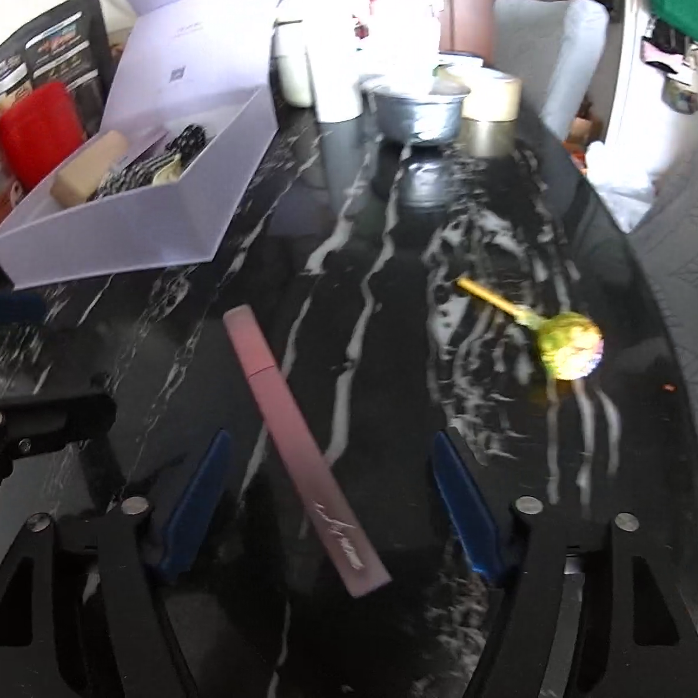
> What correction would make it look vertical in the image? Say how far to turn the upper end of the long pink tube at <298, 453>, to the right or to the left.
turn it to the right by 27 degrees
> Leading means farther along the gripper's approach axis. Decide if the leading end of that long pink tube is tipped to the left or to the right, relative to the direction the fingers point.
to the left
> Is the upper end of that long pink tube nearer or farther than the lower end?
farther
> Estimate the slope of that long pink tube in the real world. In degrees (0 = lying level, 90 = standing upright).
2 degrees
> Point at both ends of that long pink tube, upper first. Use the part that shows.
<230, 309> and <375, 590>
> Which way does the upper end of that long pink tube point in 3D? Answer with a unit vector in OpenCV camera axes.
(-0.49, -0.72, 0.50)
